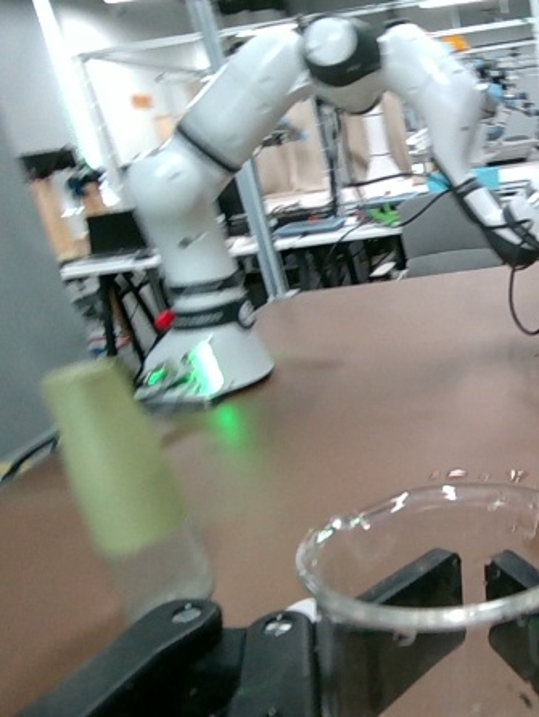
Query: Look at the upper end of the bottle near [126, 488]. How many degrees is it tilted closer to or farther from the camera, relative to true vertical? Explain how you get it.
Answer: Ends: upper [78, 363]; lower [176, 613]
Axis, lower to upper (right, down, forward): x=-0.25, y=-0.93, z=-0.27
Up: x=-0.25, y=-0.92, z=-0.29
Result: 1 degree farther
